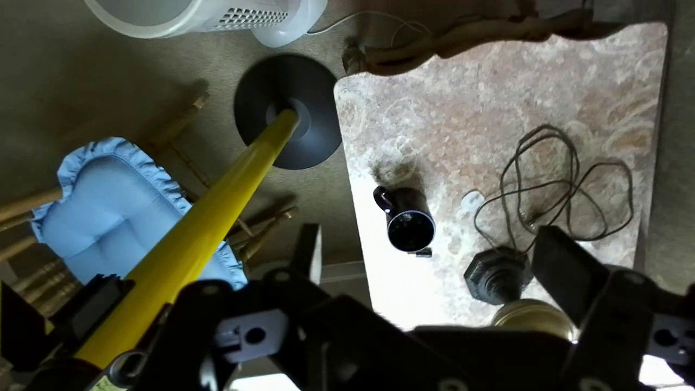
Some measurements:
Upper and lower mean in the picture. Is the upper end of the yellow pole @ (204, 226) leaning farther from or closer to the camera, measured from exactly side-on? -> farther
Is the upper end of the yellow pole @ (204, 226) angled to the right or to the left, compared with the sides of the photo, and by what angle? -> right by 39°
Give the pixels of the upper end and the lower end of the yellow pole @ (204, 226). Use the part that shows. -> (295, 112) and (91, 366)
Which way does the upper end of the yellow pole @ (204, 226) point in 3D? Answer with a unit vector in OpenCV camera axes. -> [0.03, -0.38, 0.92]
